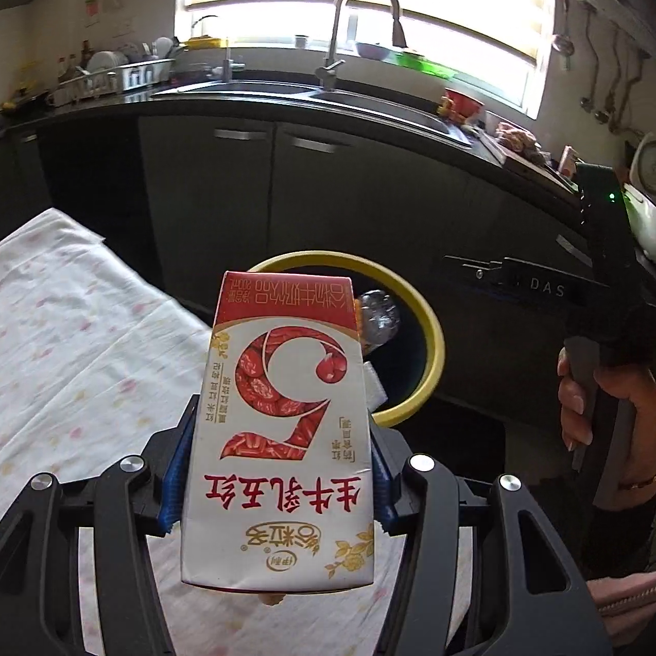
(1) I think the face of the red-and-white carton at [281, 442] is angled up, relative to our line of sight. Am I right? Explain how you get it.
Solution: Normal (right, down, forward): (0.19, -0.59, -0.79)
Result: yes
